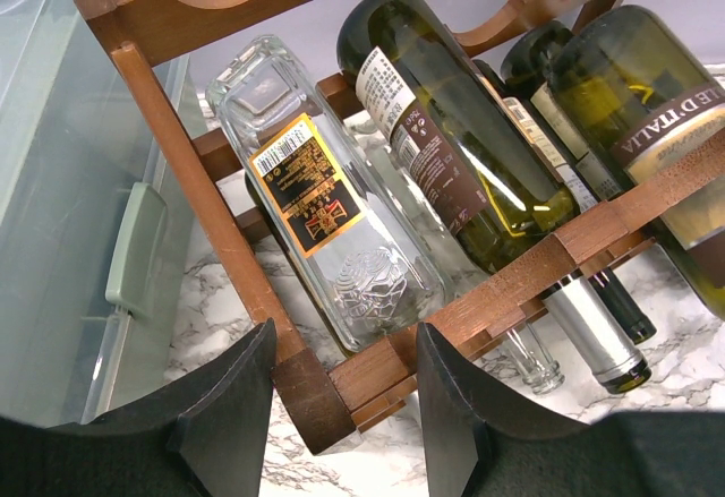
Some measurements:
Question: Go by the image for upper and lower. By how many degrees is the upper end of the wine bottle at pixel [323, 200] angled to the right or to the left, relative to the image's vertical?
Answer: 31° left

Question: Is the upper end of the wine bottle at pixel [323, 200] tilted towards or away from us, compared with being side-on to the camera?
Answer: Away

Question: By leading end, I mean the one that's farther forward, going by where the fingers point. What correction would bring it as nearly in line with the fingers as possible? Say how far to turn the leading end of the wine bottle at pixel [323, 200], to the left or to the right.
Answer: Turn it 32° right

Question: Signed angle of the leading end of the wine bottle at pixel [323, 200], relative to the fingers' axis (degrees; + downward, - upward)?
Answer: -25

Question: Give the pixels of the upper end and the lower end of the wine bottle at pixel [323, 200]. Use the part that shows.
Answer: [235, 52] and [401, 330]

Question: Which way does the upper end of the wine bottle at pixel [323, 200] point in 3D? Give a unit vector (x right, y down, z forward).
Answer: [-0.50, -0.82, 0.28]

